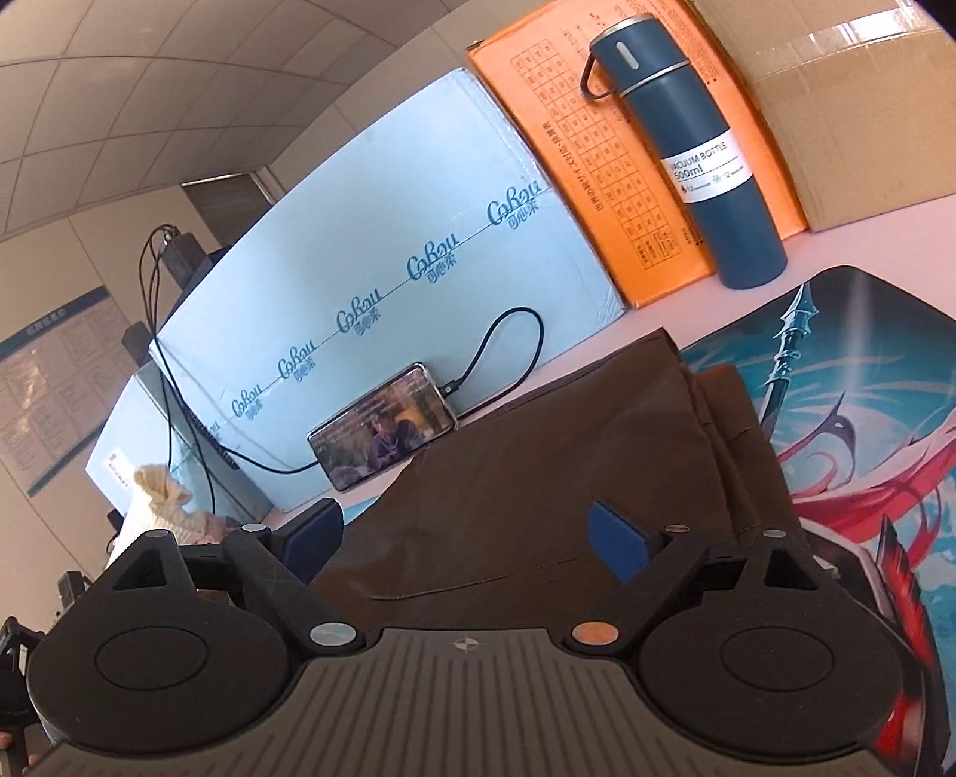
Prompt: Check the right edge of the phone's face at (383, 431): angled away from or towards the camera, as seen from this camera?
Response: towards the camera

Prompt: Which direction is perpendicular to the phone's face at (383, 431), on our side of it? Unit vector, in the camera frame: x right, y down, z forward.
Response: (-0.23, 0.14, -0.96)

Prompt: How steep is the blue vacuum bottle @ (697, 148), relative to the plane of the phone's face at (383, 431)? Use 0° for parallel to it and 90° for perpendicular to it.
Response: 18 deg

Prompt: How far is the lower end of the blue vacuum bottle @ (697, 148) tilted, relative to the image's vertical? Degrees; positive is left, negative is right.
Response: -30

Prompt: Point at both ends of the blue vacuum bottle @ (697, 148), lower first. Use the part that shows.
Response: (761, 284) and (612, 25)

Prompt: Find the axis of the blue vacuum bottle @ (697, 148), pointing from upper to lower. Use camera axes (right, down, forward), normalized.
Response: (0.56, 0.77, 0.30)

